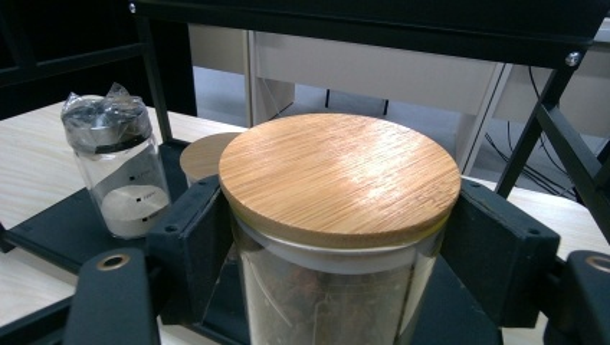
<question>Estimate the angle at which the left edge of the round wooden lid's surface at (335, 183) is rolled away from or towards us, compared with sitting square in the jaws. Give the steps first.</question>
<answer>Normal (right, down, forward): (0.01, -0.80, -0.59)
Line between the fingertips: (1.00, 0.01, 0.01)
Result: 0 deg.</answer>
